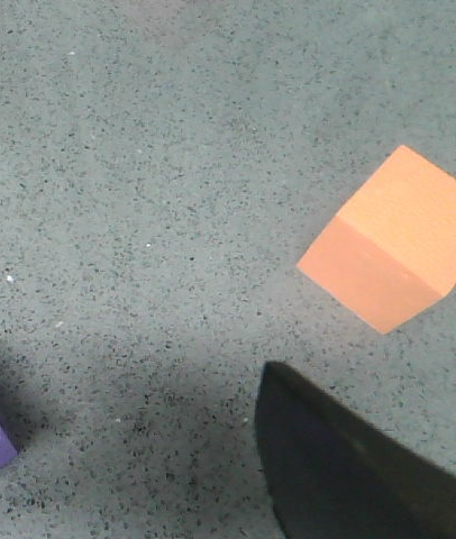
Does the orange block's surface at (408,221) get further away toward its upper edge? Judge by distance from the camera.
yes
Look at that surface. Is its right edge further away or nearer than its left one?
further away
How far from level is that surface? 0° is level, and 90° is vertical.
1°
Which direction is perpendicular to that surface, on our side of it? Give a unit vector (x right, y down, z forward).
(0.21, -0.39, -0.90)
